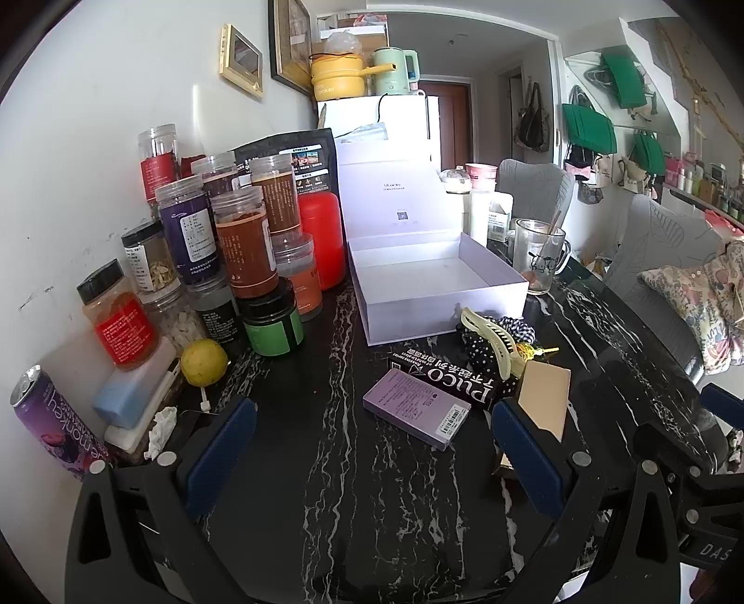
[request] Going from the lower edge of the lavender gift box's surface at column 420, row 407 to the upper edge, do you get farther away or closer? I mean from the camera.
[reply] farther away
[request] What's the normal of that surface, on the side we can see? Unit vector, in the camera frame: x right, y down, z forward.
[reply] (-0.08, -0.85, -0.53)
